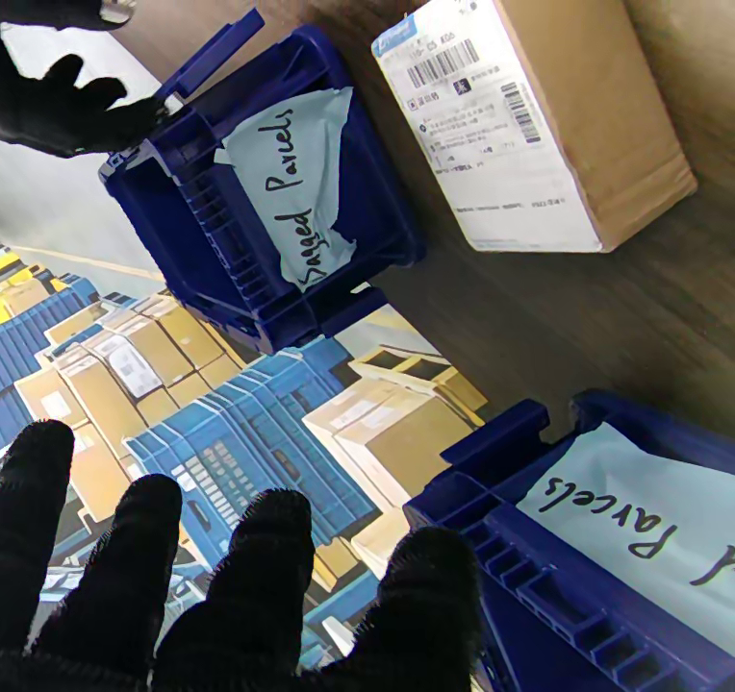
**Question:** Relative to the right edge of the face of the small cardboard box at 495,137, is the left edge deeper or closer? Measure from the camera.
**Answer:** Deeper.

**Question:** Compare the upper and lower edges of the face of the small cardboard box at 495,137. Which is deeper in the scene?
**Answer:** Lower.

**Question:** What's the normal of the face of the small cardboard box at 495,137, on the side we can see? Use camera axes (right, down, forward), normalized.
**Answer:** x=-0.75, y=0.55, z=-0.37

